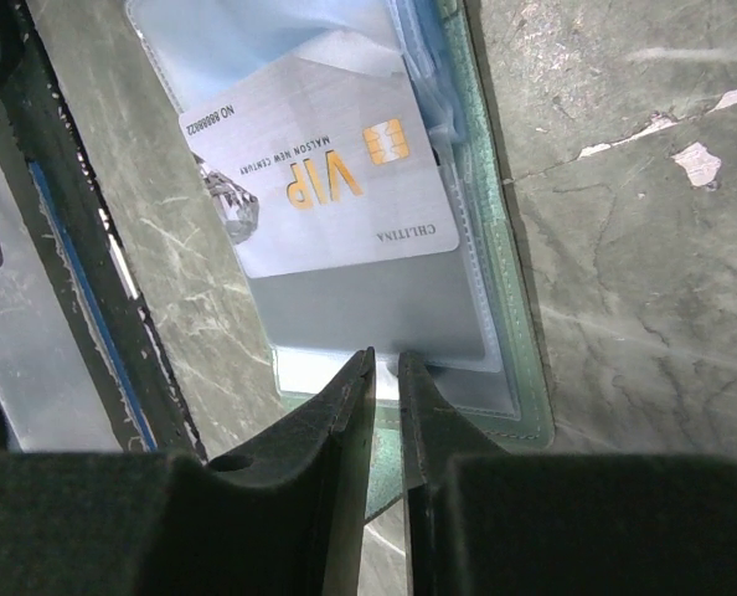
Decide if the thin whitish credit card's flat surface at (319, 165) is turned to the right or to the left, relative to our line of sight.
Left.

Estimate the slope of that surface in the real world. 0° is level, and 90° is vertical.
6°.

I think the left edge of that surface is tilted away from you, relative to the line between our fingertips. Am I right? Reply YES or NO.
YES

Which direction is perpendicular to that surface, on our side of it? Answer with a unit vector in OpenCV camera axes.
[-0.62, 0.38, -0.68]

